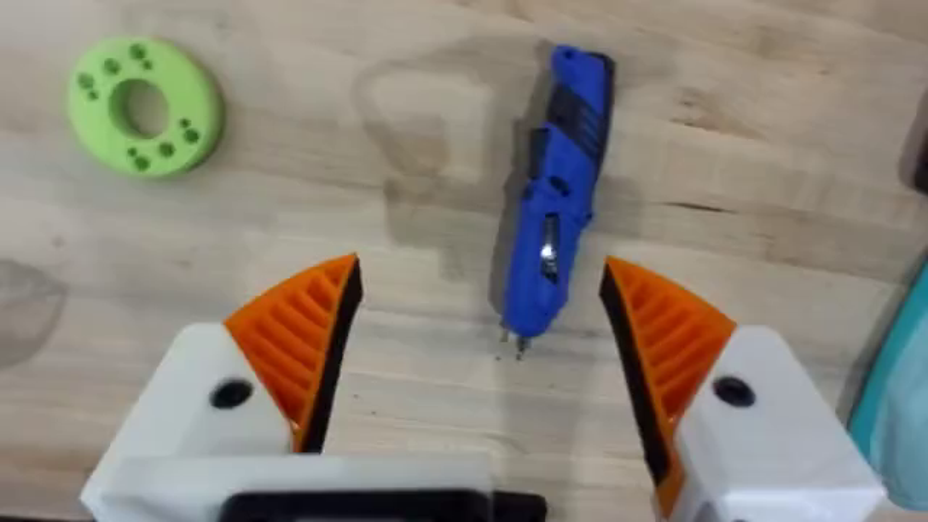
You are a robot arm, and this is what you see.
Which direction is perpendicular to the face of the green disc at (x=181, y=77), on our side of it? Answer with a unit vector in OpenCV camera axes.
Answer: x=0.06, y=0.28, z=-0.96
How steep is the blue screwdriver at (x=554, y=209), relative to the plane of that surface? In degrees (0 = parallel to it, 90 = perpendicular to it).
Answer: 2°.
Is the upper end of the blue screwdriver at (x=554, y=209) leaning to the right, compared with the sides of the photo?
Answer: Yes.
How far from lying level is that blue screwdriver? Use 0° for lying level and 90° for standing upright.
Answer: 2°.
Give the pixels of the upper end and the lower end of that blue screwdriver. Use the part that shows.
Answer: (x=591, y=49) and (x=519, y=357)
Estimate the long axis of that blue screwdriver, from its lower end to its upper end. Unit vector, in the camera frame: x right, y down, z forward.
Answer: x=0.19, y=-0.96, z=-0.23
